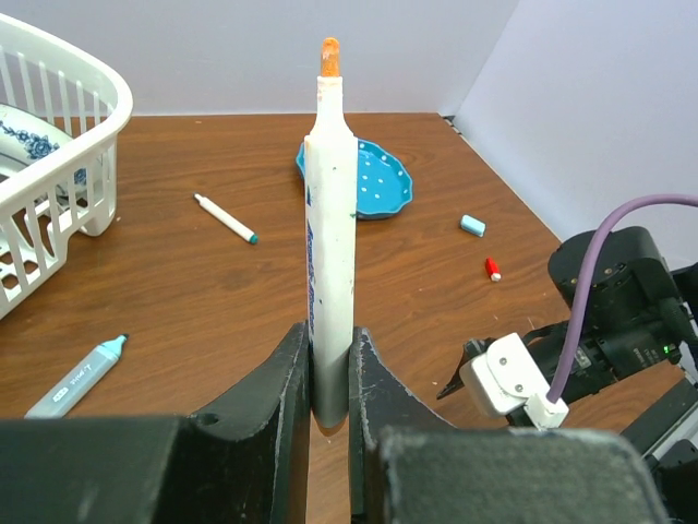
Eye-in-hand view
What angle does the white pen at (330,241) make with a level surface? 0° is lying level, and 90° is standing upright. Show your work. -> Ends: upper (329,37); lower (331,435)
Axis, lower to upper (right, down, forward): (0.02, -0.89, -0.45)
Up: (0.31, -0.63, -0.71)
Result: 63 deg.
